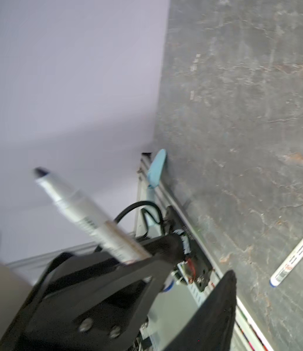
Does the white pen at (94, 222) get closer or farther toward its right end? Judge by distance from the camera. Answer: Farther.
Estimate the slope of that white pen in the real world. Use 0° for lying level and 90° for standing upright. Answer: 32 deg.
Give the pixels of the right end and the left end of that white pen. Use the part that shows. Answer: (141, 265) and (35, 168)
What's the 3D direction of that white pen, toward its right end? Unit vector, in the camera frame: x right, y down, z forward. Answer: x=0.52, y=0.79, z=0.33
